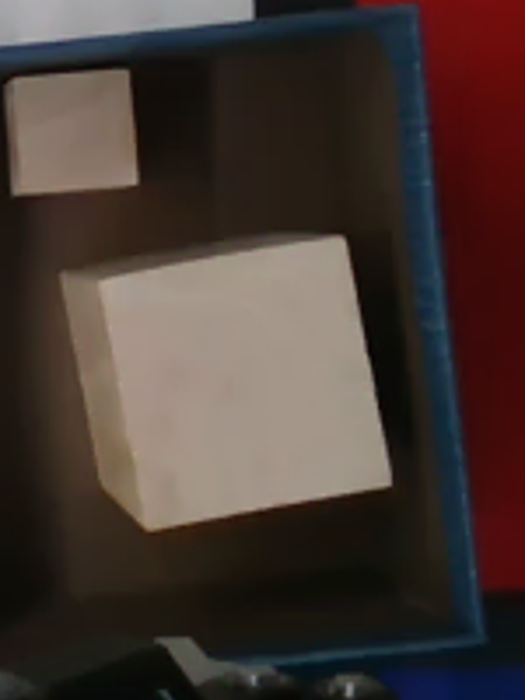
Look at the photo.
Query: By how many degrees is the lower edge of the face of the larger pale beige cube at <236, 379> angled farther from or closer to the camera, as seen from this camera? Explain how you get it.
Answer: Normal (right, down, forward): (0.25, 0.09, -0.96)
Result: Farther by 6 degrees.
